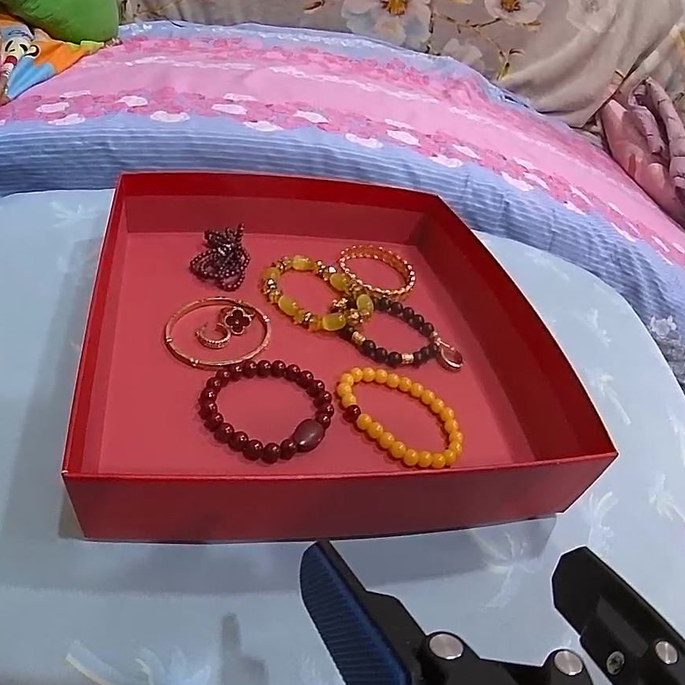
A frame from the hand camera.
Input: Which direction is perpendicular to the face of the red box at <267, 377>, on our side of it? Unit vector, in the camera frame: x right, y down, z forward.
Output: [0.24, -0.74, -0.63]
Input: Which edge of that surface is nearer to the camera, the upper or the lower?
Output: the lower edge
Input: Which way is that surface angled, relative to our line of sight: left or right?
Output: right
